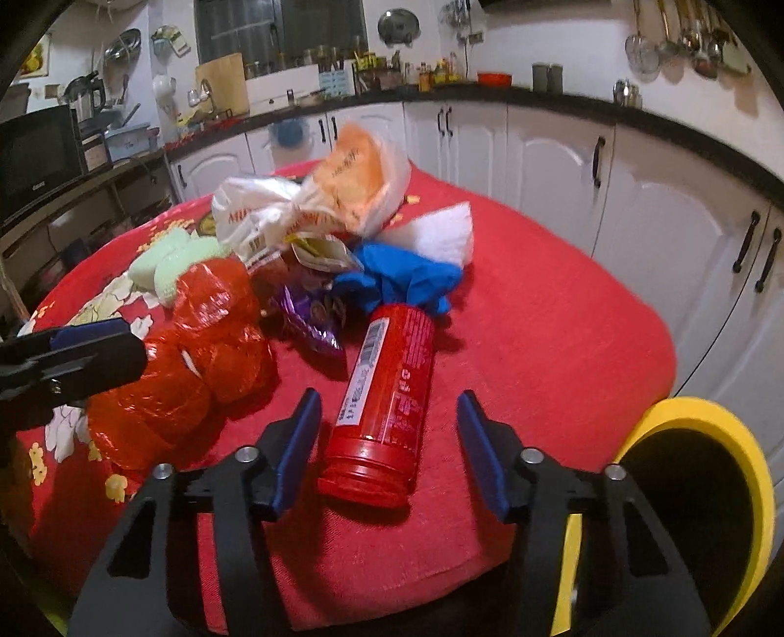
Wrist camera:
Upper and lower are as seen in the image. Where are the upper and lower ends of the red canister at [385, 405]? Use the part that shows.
[406, 305] and [365, 505]
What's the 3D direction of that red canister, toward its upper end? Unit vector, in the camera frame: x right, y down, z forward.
x=0.16, y=-0.70, z=0.69
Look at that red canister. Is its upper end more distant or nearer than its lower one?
More distant.
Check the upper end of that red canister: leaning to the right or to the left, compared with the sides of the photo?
Right.
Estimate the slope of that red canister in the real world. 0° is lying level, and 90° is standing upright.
1°.
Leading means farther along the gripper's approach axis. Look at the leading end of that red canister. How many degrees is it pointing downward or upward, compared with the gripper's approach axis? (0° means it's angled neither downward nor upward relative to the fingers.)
Up by 31°.
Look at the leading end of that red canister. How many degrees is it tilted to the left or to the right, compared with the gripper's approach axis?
Right by 11°.
